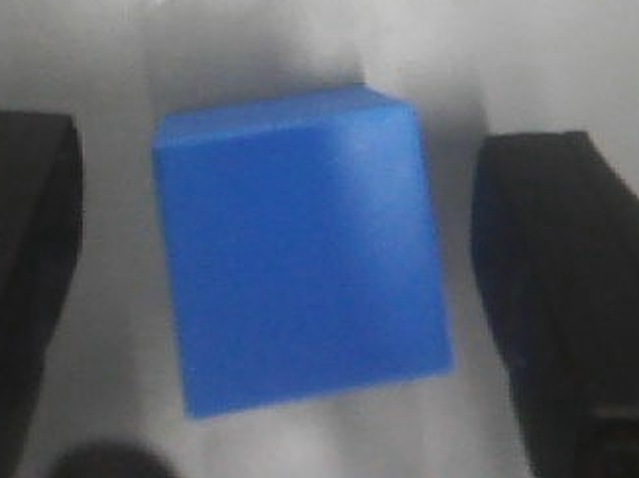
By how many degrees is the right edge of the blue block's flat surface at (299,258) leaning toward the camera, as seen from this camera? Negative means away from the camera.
-8

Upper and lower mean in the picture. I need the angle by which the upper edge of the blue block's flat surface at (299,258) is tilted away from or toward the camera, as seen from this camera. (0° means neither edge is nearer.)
toward by 14°

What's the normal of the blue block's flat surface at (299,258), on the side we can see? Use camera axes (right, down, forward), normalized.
(0.16, 0.21, -0.96)

